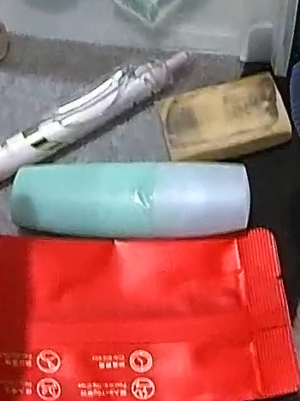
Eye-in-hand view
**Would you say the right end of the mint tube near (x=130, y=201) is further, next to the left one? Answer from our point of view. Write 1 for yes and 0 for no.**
0

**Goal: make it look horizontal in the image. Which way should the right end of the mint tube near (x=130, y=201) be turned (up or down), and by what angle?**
0°

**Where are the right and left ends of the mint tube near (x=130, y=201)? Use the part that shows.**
(x=249, y=196) and (x=10, y=197)

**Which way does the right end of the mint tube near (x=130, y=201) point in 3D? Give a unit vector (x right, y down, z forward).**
[0.99, -0.01, -0.14]

